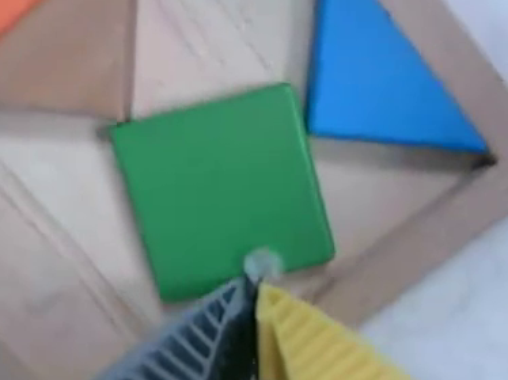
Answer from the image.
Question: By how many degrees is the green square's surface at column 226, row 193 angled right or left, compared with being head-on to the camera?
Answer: 6° left

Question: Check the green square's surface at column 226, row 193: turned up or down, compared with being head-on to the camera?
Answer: down

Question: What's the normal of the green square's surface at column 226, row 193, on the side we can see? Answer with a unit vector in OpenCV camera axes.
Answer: (-0.07, 0.20, -0.98)

